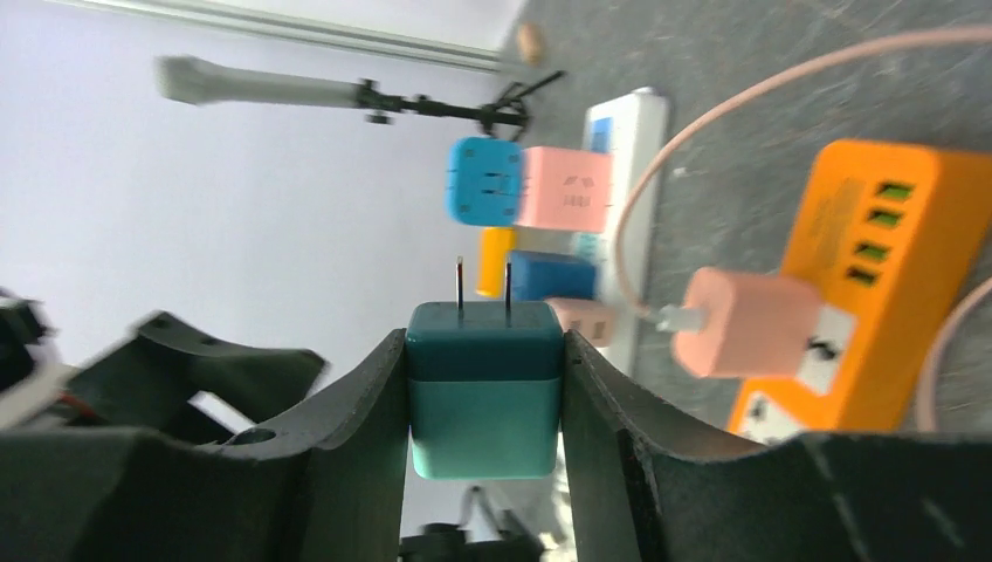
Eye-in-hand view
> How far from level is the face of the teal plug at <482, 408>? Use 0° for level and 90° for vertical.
78°
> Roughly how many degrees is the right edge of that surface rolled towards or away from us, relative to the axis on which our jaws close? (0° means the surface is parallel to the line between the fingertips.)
1° away
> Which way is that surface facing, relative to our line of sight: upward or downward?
down
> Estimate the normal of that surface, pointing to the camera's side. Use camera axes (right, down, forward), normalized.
[0.01, 0.33, -0.94]
